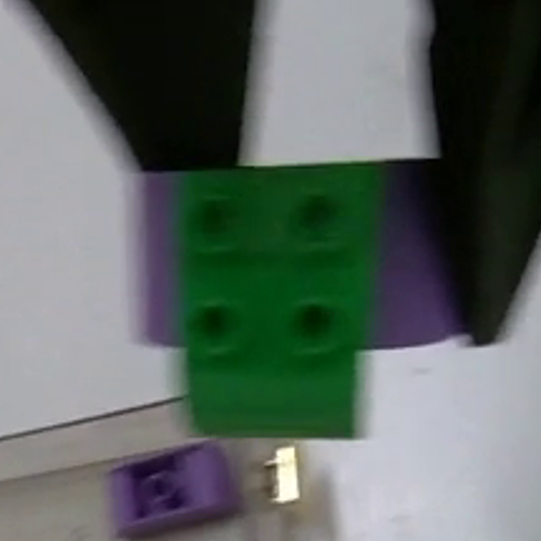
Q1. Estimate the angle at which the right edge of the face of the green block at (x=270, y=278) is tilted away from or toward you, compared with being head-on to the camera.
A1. toward by 7 degrees

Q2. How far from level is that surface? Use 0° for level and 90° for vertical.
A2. 32 degrees

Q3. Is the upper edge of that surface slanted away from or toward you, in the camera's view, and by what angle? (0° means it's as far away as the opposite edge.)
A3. toward by 6 degrees

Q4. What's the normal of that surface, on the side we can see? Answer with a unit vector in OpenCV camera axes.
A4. (-0.11, 0.09, -0.99)

